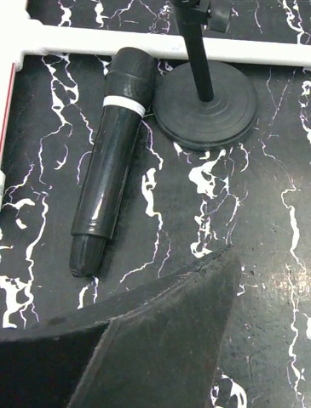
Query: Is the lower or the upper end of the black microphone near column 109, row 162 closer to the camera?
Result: Lower
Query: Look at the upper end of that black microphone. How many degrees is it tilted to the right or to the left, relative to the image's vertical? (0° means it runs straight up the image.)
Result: 14° right
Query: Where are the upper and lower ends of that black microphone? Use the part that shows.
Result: column 138, row 49 and column 81, row 277
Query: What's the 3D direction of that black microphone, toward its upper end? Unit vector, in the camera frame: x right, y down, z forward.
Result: [0.18, -0.96, 0.22]
